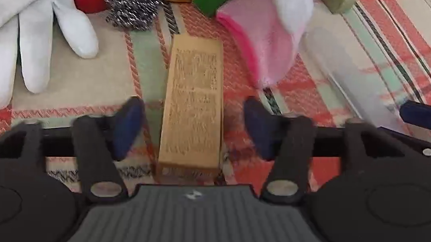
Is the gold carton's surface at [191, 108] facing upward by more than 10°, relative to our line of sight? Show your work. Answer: Normal (right, down, forward): [0.18, -0.36, -0.91]
Result: Yes
